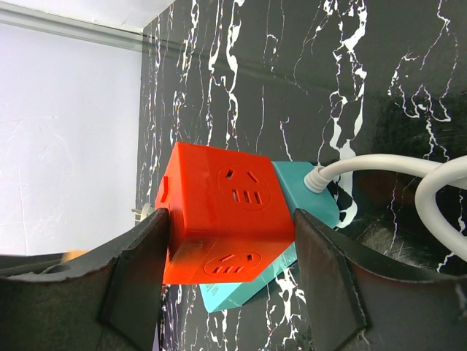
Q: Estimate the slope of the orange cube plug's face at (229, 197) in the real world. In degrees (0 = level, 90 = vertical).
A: 87 deg.
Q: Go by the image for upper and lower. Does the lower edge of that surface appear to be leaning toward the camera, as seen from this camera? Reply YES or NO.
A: YES
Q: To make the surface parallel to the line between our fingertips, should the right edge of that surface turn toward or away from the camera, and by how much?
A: Turn it 22 deg toward the camera.
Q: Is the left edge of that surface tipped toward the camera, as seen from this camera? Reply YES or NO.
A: YES
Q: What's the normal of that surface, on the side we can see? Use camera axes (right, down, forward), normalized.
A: (0.36, -0.62, -0.69)
